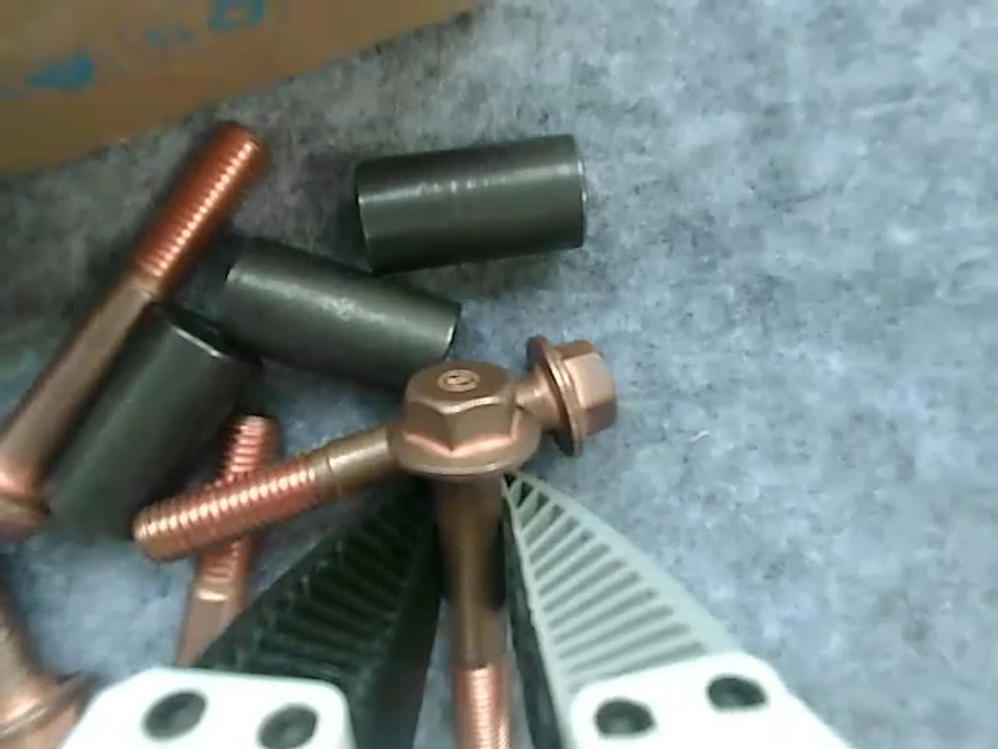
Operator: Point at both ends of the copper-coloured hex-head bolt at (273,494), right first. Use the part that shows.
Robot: (392,449) and (136,545)
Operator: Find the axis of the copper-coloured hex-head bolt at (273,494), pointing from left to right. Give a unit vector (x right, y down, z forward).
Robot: (0.93, -0.34, 0.11)
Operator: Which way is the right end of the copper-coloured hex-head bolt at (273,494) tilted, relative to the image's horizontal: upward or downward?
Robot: up
